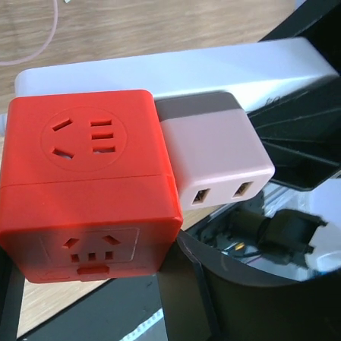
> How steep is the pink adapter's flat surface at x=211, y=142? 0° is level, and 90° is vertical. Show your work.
Normal (right, down, forward): x=0.17, y=-0.52, z=-0.84
Up: x=0.71, y=0.14, z=-0.69
Result: 52 degrees
